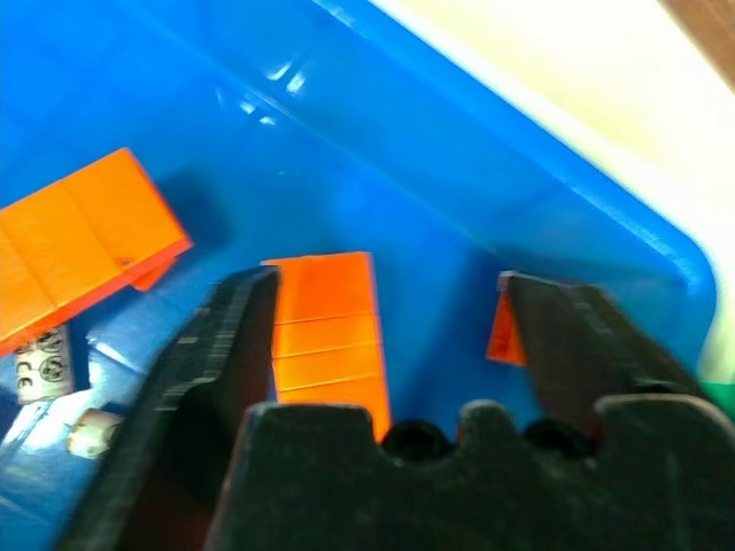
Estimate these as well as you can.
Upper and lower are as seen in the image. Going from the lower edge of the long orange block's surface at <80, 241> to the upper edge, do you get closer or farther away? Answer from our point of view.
farther away
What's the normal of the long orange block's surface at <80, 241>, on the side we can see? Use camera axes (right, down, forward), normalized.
(0.21, -0.13, -0.97)
